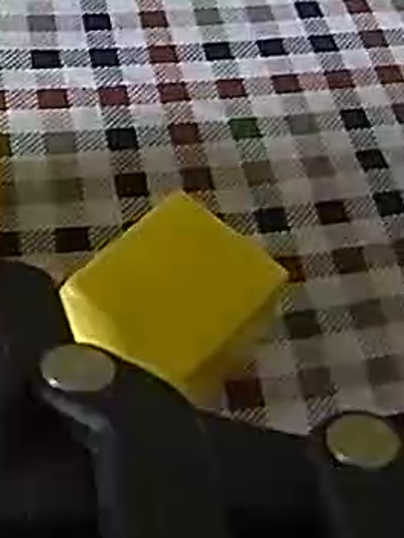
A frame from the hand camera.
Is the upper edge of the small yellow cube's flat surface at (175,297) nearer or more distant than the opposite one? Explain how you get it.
Normal (right, down, forward): (0.19, -0.54, -0.82)
Result: More distant.
